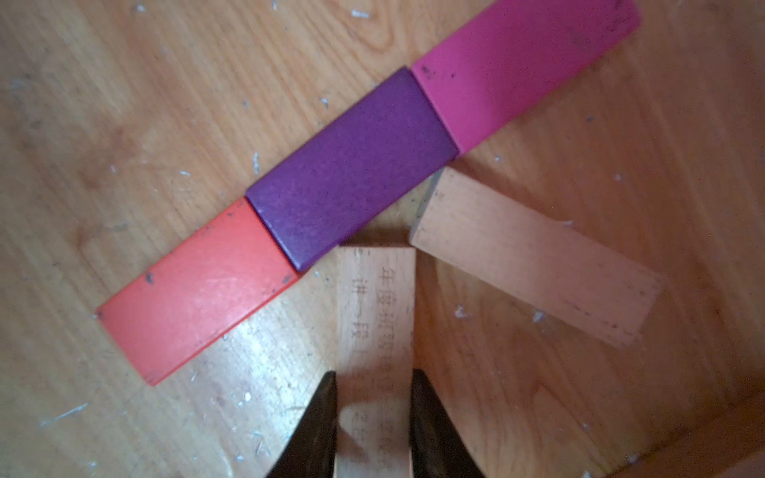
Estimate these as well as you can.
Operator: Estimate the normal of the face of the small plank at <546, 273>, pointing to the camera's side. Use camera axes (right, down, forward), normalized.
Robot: x=0.00, y=0.12, z=-0.99
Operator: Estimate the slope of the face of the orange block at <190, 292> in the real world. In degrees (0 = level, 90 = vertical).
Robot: 0°
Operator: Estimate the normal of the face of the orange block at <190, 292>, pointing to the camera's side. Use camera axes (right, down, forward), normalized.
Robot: x=0.00, y=0.11, z=-0.99
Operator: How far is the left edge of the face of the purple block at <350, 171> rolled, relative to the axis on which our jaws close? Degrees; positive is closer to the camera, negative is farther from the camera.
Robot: 0
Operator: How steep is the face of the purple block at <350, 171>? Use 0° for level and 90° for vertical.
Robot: 2°
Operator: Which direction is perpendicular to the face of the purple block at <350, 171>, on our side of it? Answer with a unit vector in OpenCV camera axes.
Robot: x=0.02, y=0.15, z=-0.99
